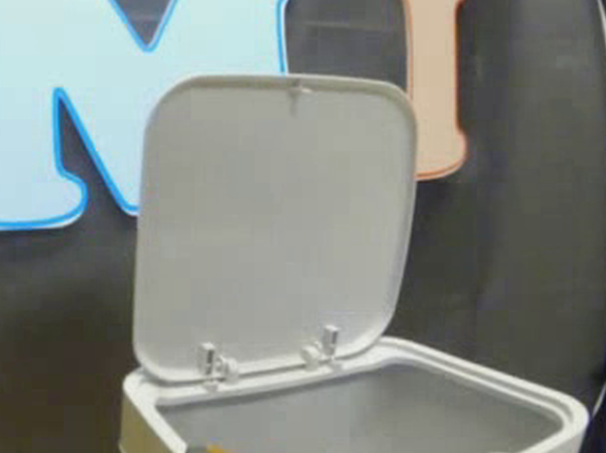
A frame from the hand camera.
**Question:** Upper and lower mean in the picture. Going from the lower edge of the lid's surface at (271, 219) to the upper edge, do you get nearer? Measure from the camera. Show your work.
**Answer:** Normal (right, down, forward): (0.54, 0.17, -0.82)
Result: yep

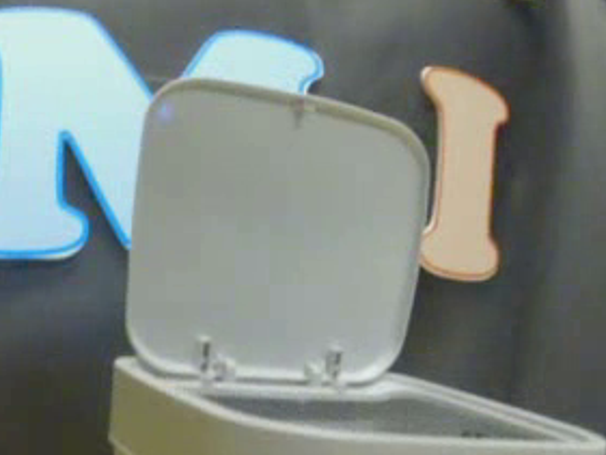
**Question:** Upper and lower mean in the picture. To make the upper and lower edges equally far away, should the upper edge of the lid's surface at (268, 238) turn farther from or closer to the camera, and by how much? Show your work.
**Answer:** Normal (right, down, forward): (0.48, -0.03, -0.87)
Result: turn it 1° closer to the camera

